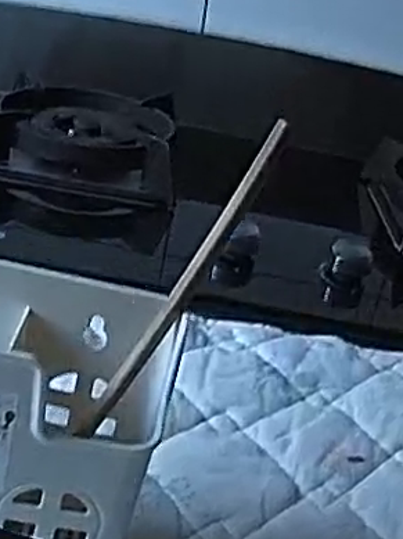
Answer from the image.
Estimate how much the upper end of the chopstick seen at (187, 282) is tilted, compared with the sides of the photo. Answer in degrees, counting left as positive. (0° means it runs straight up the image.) -33
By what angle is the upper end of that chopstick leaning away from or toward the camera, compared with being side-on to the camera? 5° toward
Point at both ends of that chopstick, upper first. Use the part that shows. (287, 121) and (80, 439)
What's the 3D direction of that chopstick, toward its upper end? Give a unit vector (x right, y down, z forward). (0.55, -0.83, -0.06)
